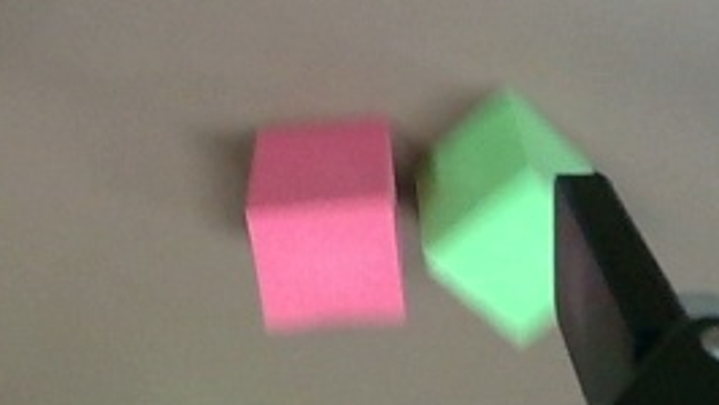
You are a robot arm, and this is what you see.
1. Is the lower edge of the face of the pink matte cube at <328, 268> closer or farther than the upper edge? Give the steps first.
Normal (right, down, forward): (0.01, 0.63, -0.77)
Result: farther
